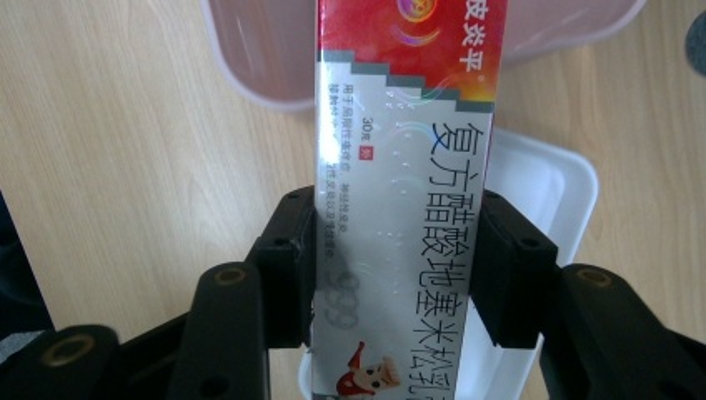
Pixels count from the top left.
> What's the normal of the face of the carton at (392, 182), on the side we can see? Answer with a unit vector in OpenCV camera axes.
[-0.07, 0.23, -0.97]
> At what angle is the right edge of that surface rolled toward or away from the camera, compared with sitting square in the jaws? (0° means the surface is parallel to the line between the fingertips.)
Toward the camera by 4°
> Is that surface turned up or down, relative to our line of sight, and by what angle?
Down by 11°
